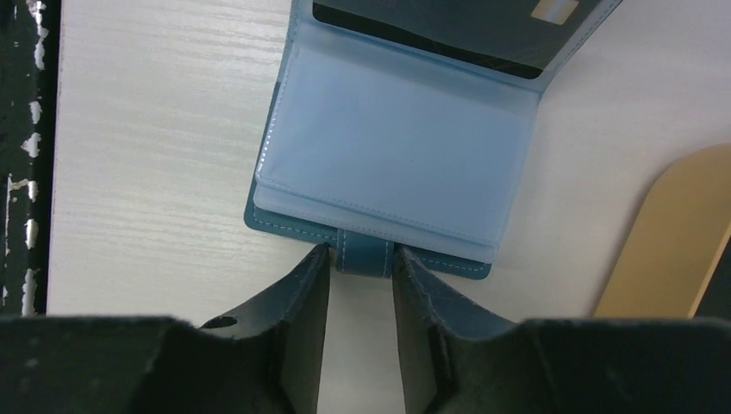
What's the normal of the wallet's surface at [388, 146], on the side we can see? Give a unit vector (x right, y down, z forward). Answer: (0.10, 0.01, -0.99)
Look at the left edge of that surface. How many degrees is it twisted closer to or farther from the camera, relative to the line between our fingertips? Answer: 6 deg closer
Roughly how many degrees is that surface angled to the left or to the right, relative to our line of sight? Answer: 10 deg right
